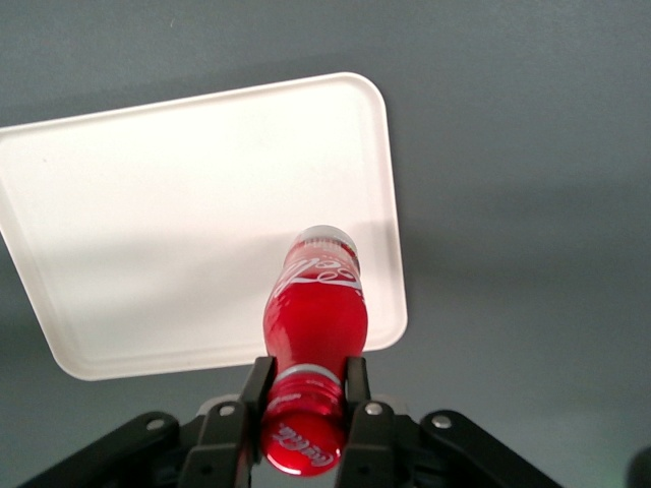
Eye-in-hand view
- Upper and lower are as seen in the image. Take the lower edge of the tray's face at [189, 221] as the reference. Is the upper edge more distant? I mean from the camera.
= Nope.
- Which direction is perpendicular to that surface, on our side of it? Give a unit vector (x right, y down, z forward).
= x=-0.03, y=0.30, z=-0.95
